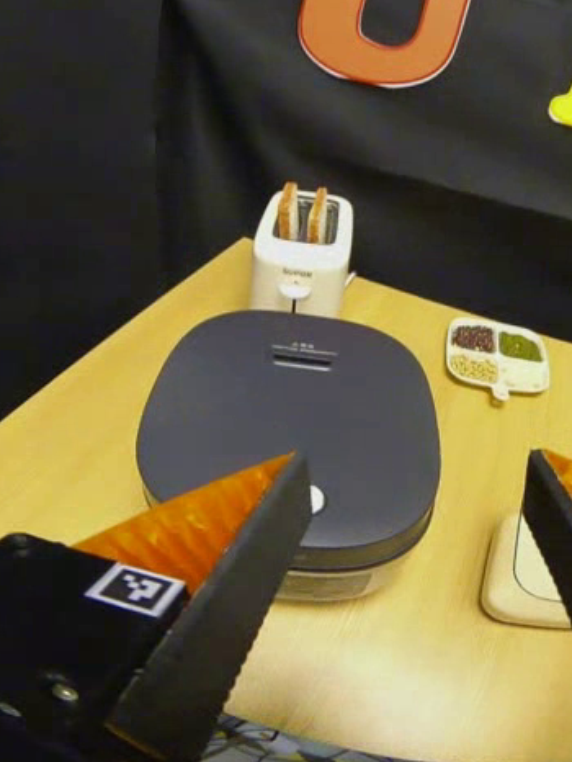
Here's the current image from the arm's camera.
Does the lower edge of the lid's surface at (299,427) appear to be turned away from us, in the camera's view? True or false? False
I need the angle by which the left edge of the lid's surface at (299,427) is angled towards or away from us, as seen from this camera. Towards by 5°
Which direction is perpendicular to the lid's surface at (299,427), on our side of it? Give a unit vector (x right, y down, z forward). (0.06, -0.67, -0.74)
